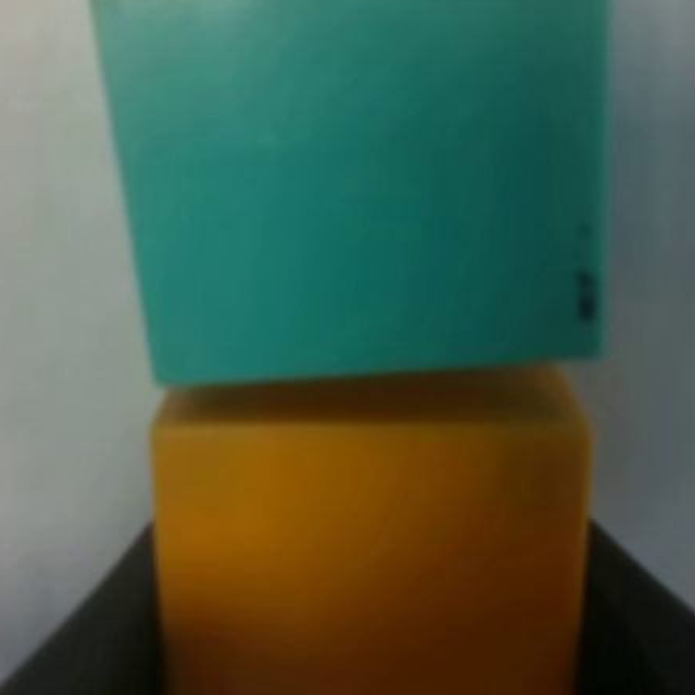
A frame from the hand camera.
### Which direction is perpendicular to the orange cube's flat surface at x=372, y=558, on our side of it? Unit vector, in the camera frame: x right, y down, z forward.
[0.01, 0.29, -0.96]

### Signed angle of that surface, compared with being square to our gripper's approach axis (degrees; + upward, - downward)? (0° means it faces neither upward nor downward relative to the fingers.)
8

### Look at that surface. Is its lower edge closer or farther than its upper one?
Farther

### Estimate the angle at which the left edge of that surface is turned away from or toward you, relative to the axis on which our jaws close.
Away by 2°

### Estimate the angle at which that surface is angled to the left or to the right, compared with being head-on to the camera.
Right by 2°

